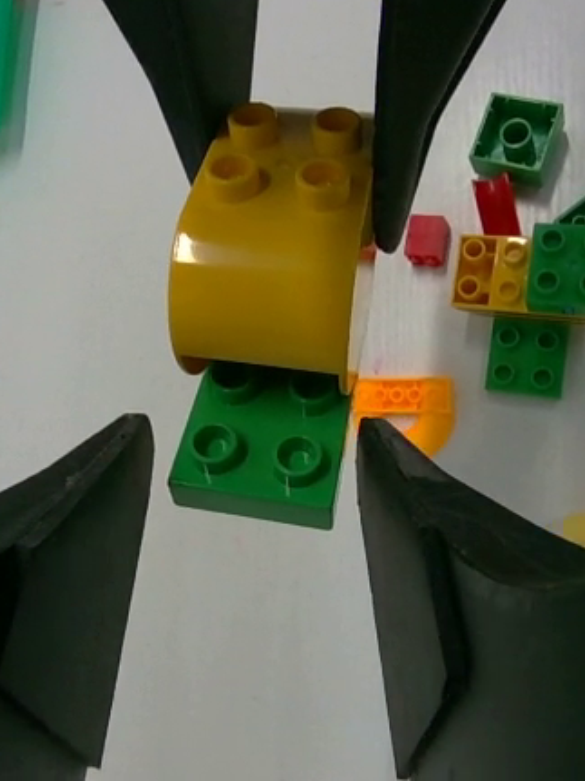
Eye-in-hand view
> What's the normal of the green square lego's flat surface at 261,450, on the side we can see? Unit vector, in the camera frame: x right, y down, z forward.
x=-0.07, y=-0.37, z=-0.93
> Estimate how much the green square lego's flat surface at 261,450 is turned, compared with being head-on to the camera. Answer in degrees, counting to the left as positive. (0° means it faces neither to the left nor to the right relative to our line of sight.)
7
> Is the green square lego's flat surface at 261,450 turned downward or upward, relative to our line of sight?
up
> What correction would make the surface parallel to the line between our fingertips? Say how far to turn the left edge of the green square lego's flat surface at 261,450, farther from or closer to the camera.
turn it 5° closer to the camera
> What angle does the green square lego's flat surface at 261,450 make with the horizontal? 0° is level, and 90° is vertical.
23°
